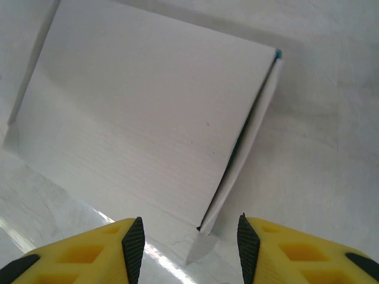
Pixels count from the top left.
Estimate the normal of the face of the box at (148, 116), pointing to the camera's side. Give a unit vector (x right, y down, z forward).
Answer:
x=-0.26, y=-0.07, z=-0.96
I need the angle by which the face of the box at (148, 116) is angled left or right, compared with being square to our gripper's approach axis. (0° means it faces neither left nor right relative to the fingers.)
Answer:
17 degrees left
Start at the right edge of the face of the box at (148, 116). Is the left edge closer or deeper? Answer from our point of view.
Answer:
deeper
